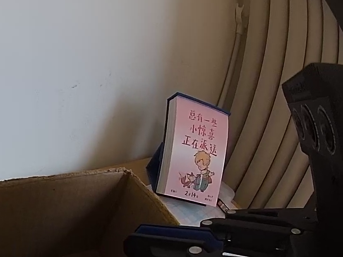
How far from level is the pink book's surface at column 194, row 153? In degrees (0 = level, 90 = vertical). 62°
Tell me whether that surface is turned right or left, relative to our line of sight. right
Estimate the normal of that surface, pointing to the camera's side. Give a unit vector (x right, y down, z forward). (0.40, -0.08, -0.91)
